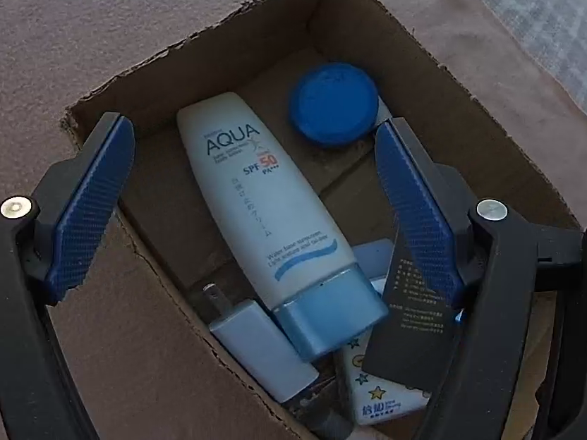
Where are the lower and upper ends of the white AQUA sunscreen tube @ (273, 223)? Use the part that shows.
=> (347, 343) and (203, 98)
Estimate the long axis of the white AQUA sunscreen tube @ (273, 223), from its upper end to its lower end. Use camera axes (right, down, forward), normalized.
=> (0.49, 0.83, -0.25)
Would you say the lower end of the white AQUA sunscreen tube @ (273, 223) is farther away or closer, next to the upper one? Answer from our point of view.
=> closer
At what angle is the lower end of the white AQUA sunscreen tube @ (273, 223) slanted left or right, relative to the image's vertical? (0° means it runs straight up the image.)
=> right by 30 degrees
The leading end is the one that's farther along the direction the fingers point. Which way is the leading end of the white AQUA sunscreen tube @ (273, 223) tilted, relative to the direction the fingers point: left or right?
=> left
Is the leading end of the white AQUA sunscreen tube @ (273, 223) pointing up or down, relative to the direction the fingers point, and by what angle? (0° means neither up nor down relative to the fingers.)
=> up by 27 degrees
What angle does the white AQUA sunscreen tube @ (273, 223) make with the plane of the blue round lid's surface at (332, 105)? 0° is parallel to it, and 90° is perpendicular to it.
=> 13 degrees
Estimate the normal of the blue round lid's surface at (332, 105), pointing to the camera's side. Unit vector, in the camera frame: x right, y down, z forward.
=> (0.15, -0.12, -0.98)
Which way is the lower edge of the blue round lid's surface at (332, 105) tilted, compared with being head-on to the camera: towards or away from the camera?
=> towards
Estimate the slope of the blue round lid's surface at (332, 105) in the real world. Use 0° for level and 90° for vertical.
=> 8 degrees
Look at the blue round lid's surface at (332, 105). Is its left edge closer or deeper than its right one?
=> closer
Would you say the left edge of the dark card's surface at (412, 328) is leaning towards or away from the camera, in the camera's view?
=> towards
